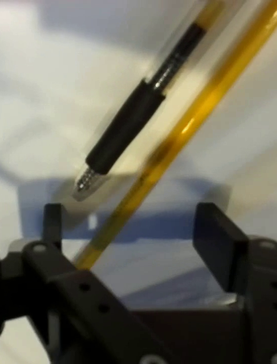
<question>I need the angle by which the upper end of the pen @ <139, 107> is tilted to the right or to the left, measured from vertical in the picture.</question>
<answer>37° right.</answer>
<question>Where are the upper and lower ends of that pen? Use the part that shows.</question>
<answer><219, 0> and <73, 197></answer>
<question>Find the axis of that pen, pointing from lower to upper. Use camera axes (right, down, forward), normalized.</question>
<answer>[0.60, -0.76, -0.23]</answer>
